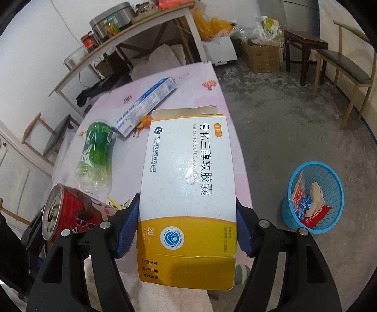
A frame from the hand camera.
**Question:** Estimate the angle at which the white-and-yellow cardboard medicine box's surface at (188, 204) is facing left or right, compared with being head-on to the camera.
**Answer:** 9 degrees left

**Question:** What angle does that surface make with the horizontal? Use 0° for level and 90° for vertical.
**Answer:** 12 degrees

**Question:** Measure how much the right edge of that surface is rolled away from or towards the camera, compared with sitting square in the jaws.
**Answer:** 10 degrees towards the camera

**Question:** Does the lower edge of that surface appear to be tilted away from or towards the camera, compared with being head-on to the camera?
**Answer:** towards the camera

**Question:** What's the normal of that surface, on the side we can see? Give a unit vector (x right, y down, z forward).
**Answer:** x=-0.15, y=-0.45, z=-0.88

